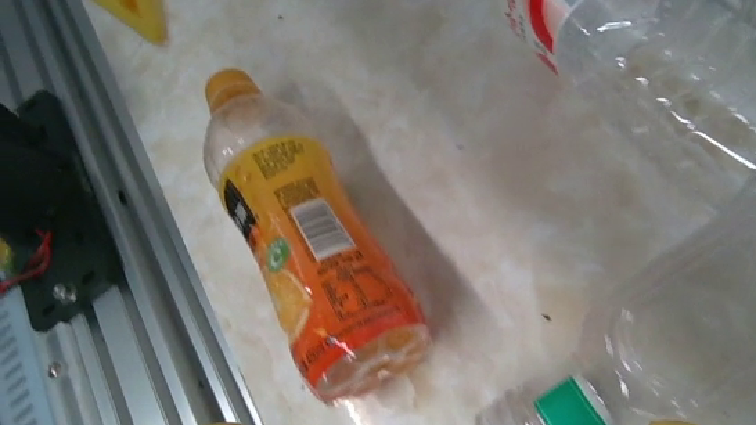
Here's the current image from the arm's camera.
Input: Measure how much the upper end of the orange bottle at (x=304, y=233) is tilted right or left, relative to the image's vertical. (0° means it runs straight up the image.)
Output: 25° left.
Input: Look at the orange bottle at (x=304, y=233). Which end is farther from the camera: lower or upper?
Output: Upper.
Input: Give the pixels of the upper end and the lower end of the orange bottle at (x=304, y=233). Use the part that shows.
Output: (x=227, y=68) and (x=377, y=386)
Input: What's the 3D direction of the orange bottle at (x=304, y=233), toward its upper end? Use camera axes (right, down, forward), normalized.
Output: [-0.41, -0.74, 0.54]
